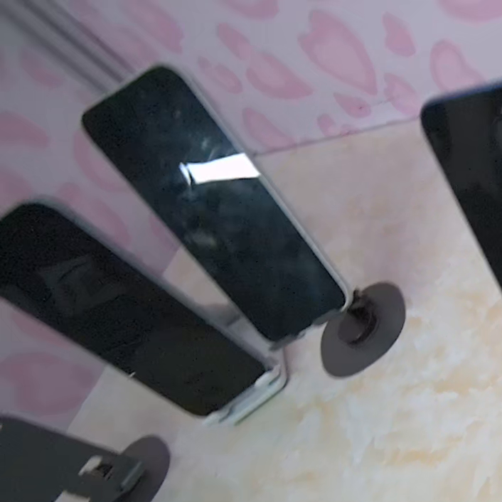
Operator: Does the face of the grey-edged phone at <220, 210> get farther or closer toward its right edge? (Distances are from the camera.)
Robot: Closer.
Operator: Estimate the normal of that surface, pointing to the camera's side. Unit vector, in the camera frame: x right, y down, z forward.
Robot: x=-0.53, y=0.18, z=-0.83
